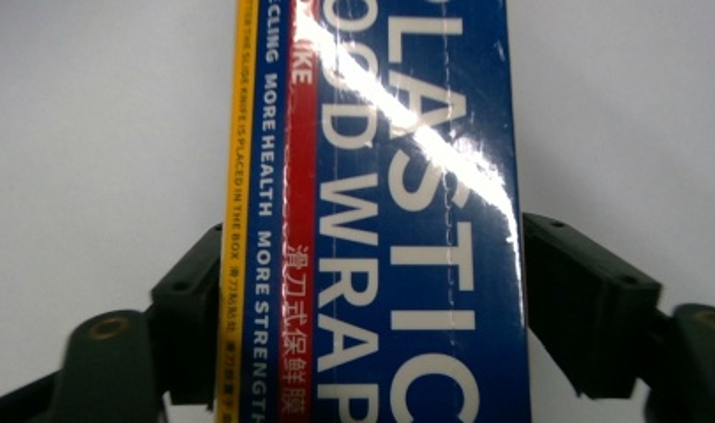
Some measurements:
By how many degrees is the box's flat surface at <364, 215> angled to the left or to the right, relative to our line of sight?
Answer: 1 degree to the right
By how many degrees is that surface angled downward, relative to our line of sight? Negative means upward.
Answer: -7
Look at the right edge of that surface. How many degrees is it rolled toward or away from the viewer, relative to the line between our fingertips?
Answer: 2 degrees toward the viewer
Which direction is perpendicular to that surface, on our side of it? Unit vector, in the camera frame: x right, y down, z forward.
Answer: [-0.01, -0.13, -0.99]
